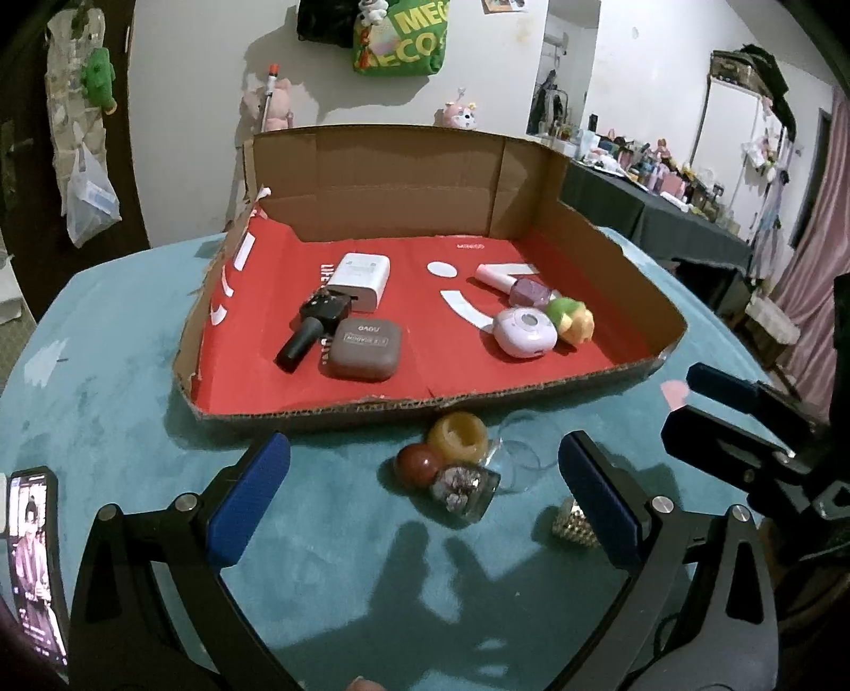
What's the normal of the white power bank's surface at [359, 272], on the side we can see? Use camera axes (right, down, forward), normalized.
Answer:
[0.10, -0.73, -0.68]
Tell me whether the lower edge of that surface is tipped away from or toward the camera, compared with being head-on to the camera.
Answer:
Toward the camera.
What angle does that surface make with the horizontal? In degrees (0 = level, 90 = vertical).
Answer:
1 degree.
